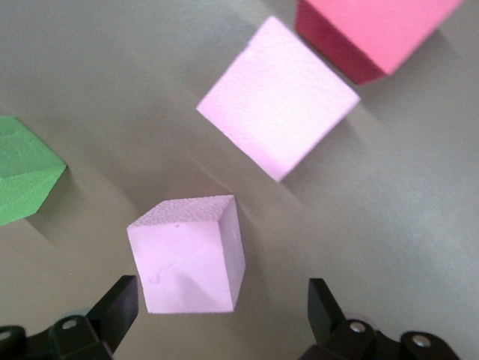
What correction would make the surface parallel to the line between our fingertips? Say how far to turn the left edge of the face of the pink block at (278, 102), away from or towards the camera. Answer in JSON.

{"turn": "towards", "degrees": 8}

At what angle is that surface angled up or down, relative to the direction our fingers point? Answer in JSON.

{"direction": "down", "degrees": 9}

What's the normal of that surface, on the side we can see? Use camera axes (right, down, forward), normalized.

x=-0.15, y=0.22, z=-0.96

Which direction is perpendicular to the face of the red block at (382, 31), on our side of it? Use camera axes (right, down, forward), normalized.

x=-0.14, y=0.24, z=-0.96

